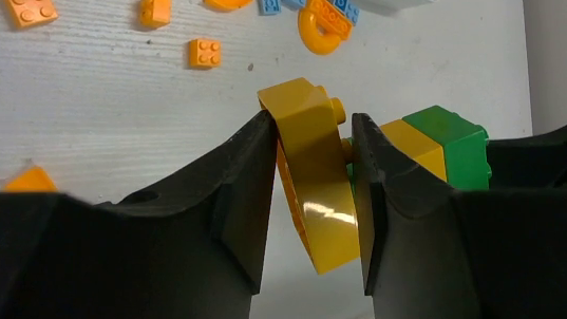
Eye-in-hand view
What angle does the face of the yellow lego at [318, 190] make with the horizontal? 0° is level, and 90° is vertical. 35°
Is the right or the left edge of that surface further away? right
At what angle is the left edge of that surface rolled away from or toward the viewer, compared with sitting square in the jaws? 17° toward
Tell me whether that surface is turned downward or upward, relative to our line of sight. down
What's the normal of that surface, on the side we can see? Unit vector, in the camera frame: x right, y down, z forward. [0.17, 0.43, -0.88]
